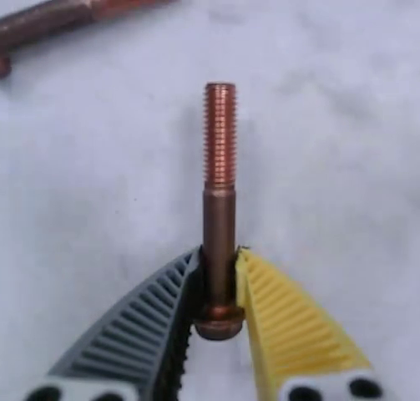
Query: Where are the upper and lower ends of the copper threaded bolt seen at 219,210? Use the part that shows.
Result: 220,83 and 219,340
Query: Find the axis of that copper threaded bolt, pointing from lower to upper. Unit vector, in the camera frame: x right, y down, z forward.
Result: [0.00, -0.98, -0.20]
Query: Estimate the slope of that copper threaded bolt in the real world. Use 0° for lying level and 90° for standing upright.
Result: 11°
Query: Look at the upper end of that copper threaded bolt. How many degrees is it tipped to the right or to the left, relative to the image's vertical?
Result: 0°
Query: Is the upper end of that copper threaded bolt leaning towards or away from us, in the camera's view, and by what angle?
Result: 14° towards
